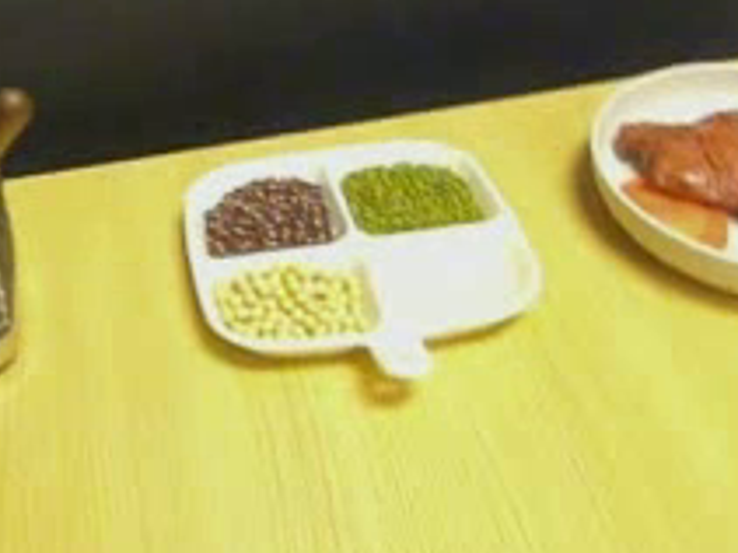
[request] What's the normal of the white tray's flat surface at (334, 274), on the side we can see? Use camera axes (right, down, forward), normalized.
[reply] (0.02, -0.76, -0.64)
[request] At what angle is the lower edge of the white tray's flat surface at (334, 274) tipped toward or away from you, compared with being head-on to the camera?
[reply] Toward by 50 degrees.
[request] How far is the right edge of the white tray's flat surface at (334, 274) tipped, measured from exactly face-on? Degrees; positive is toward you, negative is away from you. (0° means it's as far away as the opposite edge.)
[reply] 0
